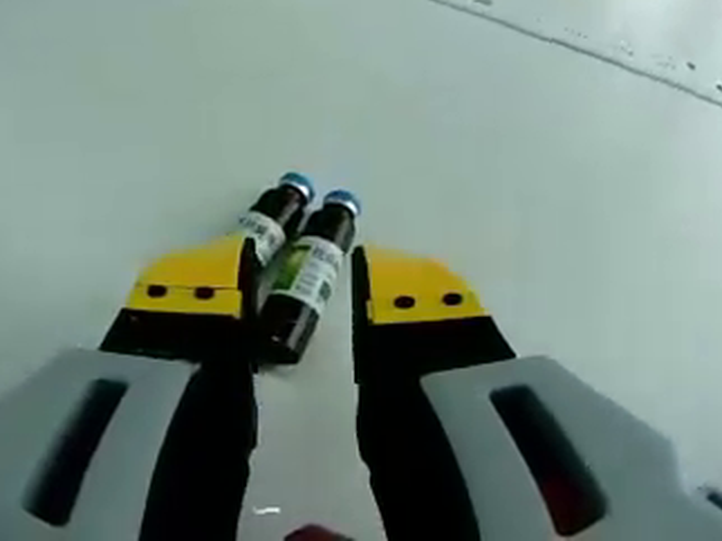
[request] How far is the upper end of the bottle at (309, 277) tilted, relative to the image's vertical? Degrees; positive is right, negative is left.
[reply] 25
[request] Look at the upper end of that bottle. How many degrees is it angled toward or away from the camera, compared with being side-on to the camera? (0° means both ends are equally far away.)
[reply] 29 degrees away from the camera.
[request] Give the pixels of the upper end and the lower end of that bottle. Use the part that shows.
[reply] (347, 192) and (270, 359)
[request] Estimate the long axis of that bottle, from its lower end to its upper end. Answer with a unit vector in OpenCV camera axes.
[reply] [0.28, -0.81, 0.51]
